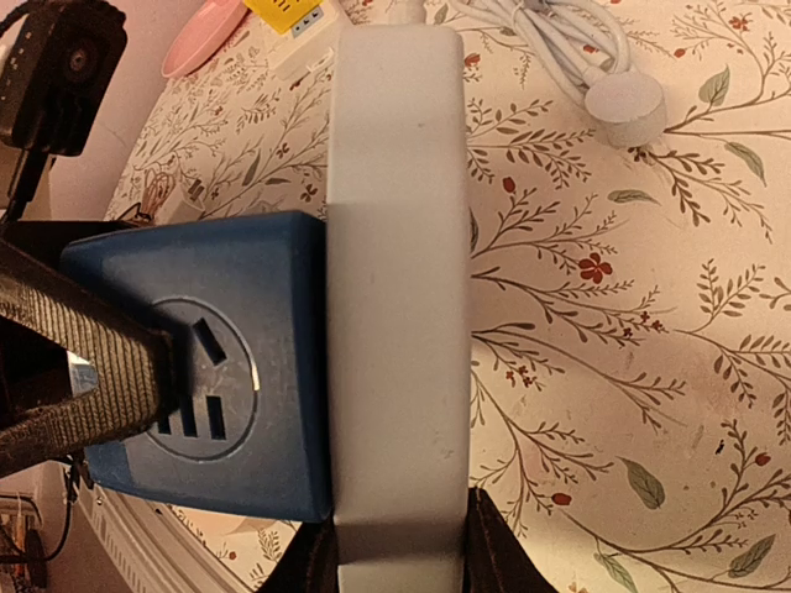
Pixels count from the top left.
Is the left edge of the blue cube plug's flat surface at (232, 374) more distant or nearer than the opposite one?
more distant
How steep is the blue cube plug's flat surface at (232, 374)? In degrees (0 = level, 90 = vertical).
32 degrees
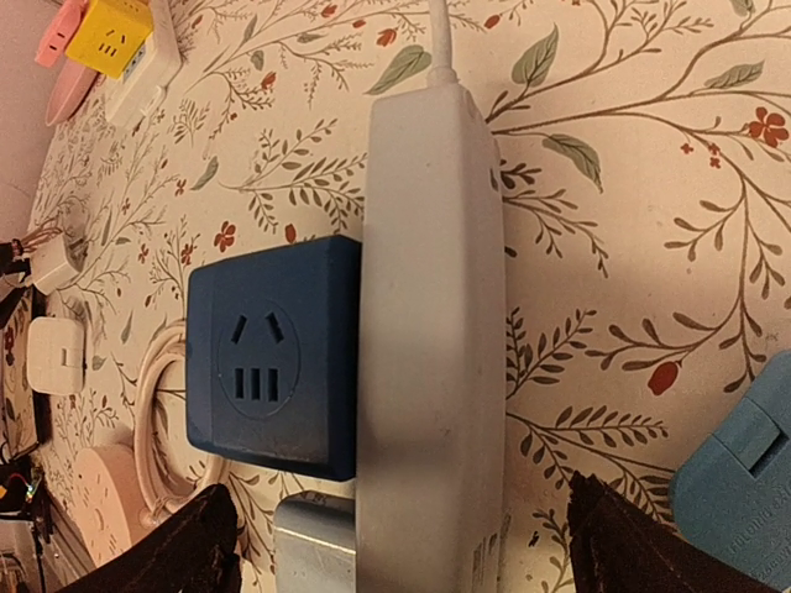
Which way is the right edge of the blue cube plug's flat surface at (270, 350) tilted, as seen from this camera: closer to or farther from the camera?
closer
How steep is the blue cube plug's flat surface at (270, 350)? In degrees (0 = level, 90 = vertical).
2 degrees
